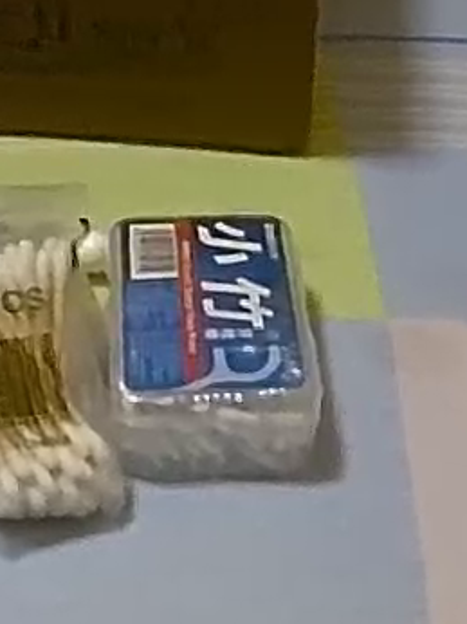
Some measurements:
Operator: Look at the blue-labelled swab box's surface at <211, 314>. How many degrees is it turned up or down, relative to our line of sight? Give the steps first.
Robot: Normal (right, down, forward): [0.03, -0.75, -0.67]
Result: 48° up.
